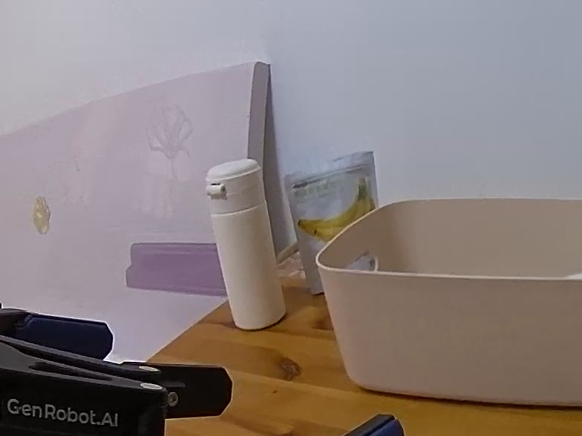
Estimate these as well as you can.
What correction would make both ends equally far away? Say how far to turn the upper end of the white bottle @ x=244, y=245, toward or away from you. turn it 18 degrees away from me
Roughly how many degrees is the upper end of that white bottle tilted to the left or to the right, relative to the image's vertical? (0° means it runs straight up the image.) 10 degrees left
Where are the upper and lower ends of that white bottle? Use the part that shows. x=231, y=161 and x=261, y=328
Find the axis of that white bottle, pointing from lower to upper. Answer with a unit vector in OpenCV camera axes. (-0.15, -0.95, -0.28)
